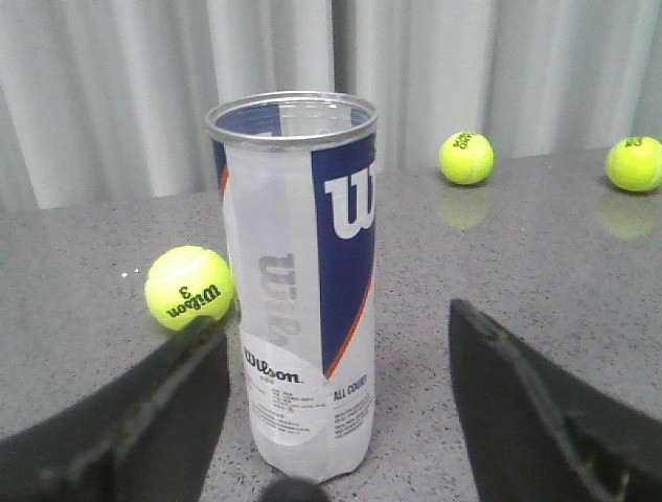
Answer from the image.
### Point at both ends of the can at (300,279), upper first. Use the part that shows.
(290,91) and (311,481)

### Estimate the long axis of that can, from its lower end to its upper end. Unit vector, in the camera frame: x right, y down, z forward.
[-0.02, -0.86, -0.51]

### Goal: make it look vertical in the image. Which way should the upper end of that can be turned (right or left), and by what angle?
turn it right by 3°

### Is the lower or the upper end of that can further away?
the lower end

